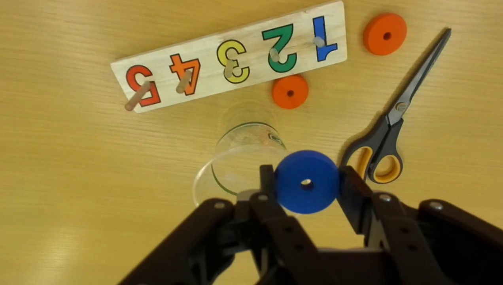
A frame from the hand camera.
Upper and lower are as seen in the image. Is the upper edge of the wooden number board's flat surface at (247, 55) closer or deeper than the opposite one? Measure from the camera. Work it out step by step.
Normal (right, down, forward): (0.04, 0.54, -0.84)
Result: Closer
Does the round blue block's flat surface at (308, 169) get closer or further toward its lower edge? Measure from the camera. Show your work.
Normal (right, down, forward): (-0.02, 0.18, -0.98)
Result: Further
